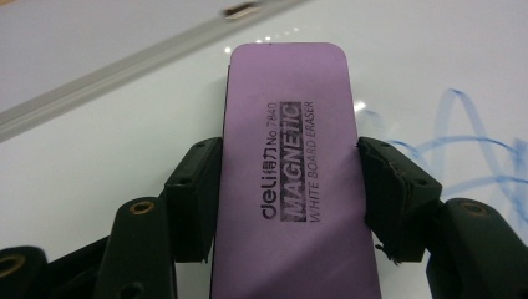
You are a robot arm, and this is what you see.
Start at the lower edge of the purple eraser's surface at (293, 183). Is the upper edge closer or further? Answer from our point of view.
further
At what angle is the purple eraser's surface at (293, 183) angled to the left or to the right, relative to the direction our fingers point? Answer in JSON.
{"direction": "left", "degrees": 1}
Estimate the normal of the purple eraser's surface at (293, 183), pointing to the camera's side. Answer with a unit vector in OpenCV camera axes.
(-0.01, -0.38, -0.93)
